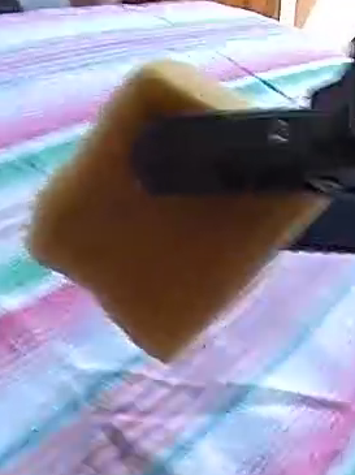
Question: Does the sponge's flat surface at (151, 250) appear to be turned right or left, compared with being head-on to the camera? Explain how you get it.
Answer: Normal (right, down, forward): (-0.36, 0.22, -0.91)
Result: Left.

